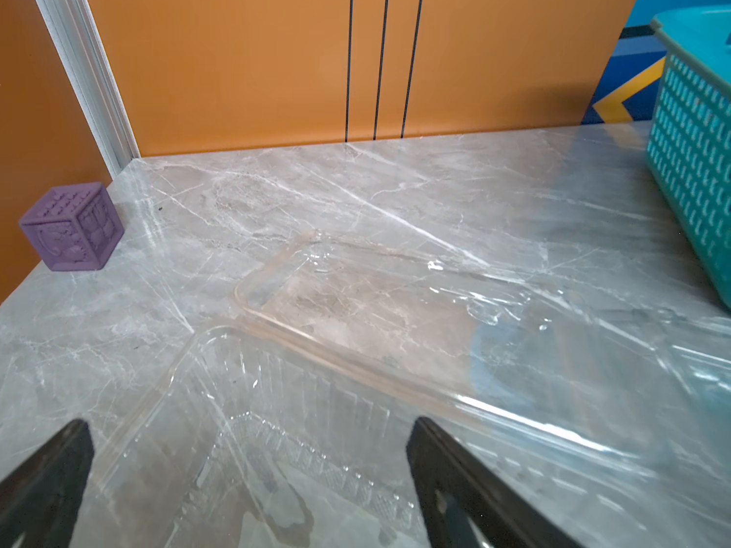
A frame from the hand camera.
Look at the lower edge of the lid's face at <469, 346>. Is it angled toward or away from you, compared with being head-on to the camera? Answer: toward
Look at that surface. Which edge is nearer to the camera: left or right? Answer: left
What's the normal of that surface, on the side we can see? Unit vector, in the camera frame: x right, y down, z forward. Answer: x=0.08, y=-0.73, z=-0.68
